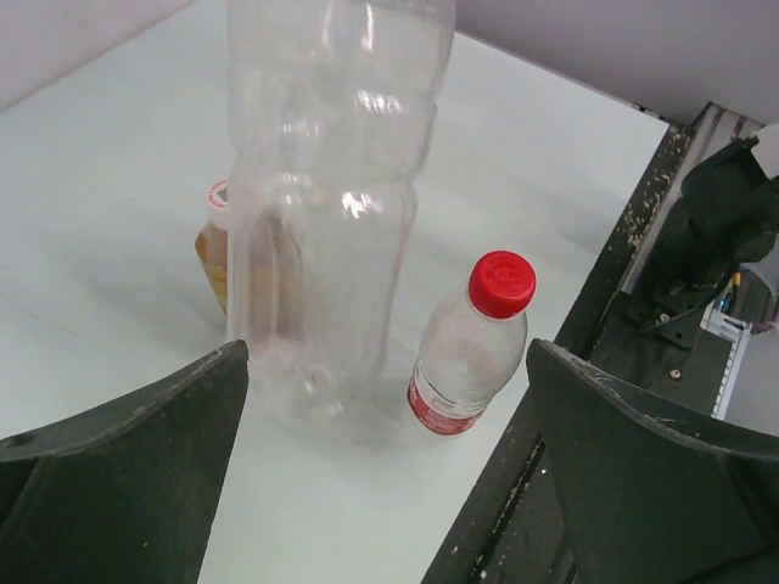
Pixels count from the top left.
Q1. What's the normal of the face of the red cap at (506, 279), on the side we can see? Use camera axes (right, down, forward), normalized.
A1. x=0.04, y=-0.45, z=-0.89

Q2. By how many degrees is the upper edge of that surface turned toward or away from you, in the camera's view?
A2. away from me by 29°

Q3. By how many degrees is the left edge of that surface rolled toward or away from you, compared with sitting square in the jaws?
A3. toward me by 3°

